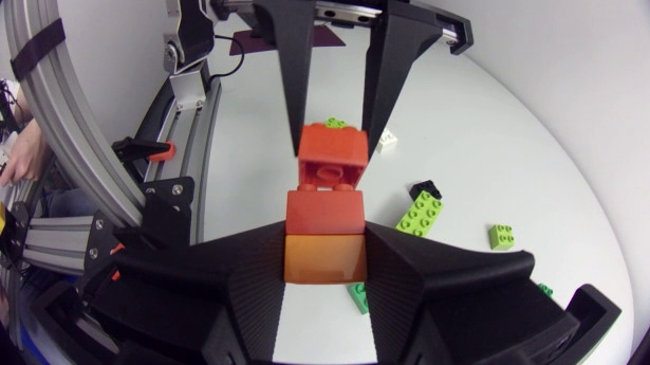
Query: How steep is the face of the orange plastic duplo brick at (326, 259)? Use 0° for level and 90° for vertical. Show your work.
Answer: Normal (right, down, forward): [0.04, -0.42, -0.91]
Up: [0.06, -0.61, -0.79]
Result: 13°
